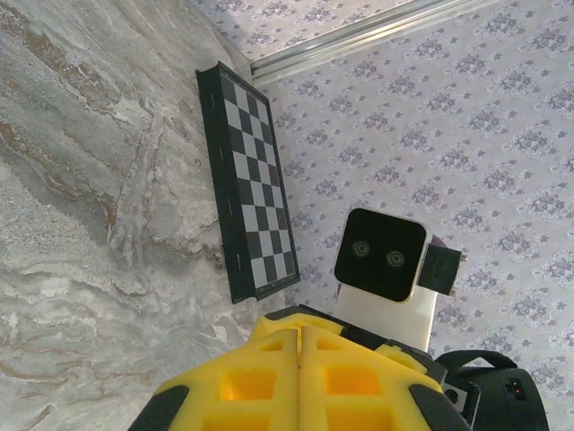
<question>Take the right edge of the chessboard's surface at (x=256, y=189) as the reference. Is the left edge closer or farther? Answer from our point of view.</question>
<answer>closer</answer>
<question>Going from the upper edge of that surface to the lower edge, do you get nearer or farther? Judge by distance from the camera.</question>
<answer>nearer</answer>
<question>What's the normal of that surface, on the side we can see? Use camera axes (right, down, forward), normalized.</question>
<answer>(0.91, -0.19, -0.36)</answer>
